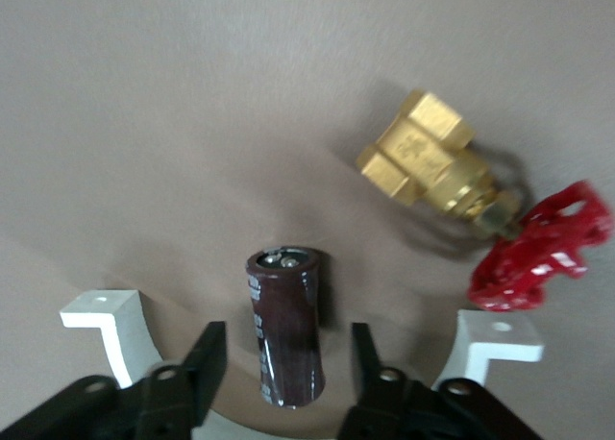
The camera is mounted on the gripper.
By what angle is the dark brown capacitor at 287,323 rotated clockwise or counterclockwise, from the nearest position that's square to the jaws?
counterclockwise by 4°
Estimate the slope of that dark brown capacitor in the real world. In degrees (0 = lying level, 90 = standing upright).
5°
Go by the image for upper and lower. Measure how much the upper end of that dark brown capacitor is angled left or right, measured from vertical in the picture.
left by 6°
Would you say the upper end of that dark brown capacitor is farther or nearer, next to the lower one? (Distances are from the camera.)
nearer
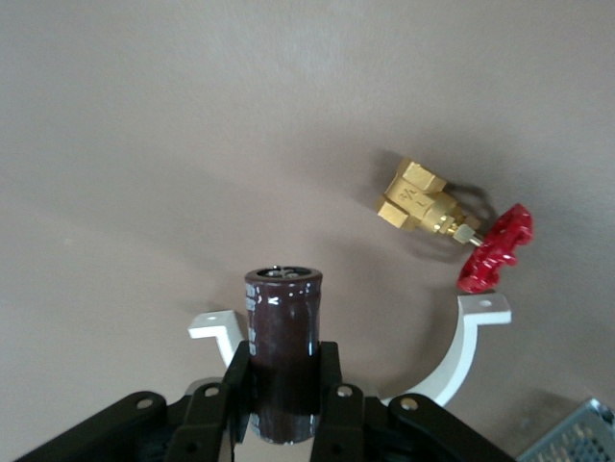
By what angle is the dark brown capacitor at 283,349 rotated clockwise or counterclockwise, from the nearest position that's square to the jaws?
0°
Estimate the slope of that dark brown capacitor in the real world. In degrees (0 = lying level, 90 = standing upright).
13°
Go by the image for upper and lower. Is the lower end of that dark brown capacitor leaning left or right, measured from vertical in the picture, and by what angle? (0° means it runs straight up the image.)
right by 1°
